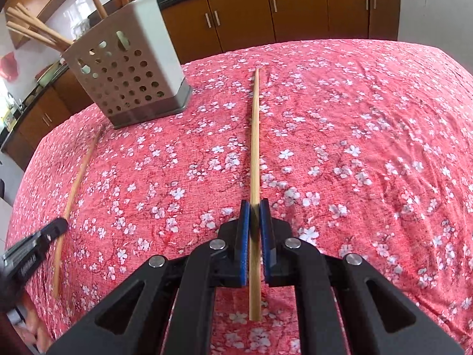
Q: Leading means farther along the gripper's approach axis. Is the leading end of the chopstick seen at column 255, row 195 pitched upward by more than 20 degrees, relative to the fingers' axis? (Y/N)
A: Y
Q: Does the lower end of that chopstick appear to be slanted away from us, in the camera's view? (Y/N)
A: N
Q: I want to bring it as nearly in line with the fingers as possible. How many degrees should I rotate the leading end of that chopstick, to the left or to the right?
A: 0 degrees
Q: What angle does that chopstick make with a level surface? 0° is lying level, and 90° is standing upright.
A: 2 degrees
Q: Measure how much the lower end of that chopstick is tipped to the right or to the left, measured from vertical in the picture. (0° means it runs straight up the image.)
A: 0 degrees
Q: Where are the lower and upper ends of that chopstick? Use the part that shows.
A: column 254, row 320 and column 255, row 68
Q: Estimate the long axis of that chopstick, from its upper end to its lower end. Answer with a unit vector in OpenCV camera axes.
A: x=-0.06, y=0.83, z=-0.56
